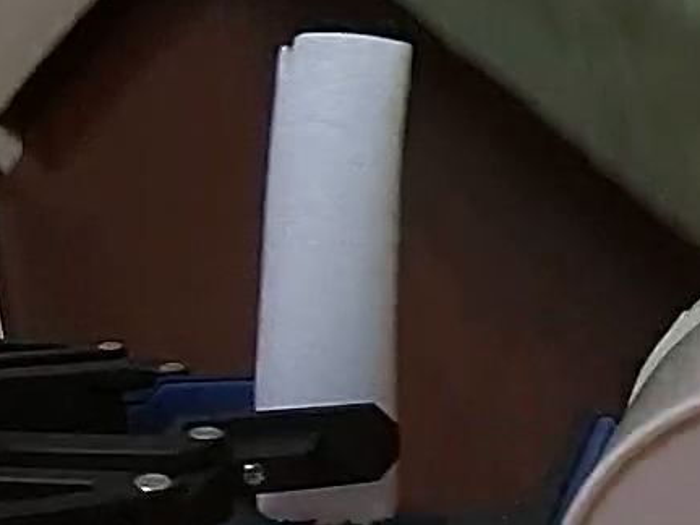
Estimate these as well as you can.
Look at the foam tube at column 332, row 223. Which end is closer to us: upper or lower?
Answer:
Lower.
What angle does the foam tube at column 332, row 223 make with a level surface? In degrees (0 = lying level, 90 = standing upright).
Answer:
22 deg.
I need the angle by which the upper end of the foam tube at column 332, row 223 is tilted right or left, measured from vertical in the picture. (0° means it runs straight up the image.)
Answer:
3 deg right.
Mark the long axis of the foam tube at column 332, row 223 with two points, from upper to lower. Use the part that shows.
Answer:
column 348, row 33 and column 328, row 413
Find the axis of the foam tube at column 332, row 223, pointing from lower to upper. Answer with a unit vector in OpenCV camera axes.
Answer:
x=0.05, y=-0.99, z=0.10
